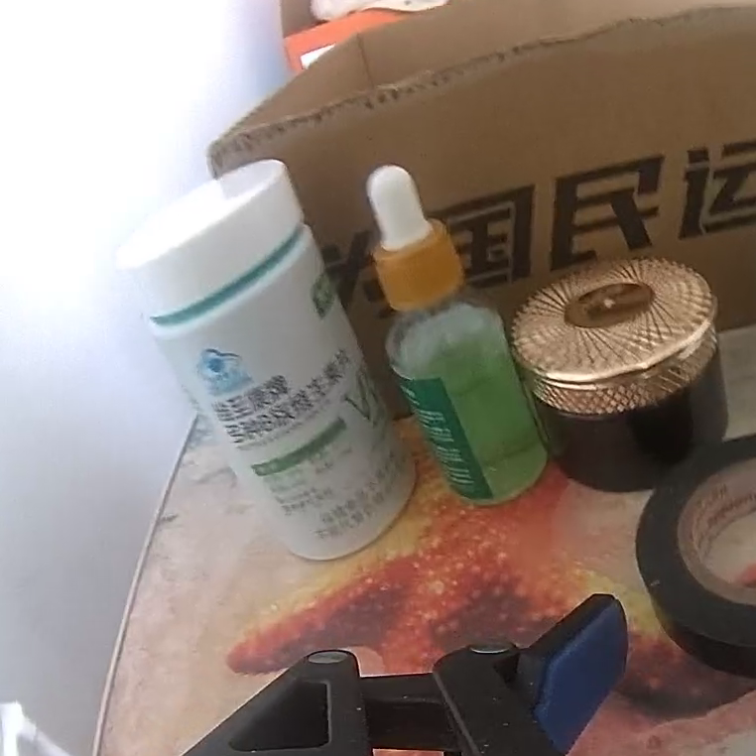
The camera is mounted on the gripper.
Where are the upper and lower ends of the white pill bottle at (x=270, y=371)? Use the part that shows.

(x=192, y=191) and (x=369, y=542)

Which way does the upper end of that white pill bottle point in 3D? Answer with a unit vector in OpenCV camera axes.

x=-0.39, y=-0.80, z=-0.46

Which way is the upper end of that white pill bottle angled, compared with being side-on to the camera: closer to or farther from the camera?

closer

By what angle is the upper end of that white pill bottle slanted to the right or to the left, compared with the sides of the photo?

left by 27°

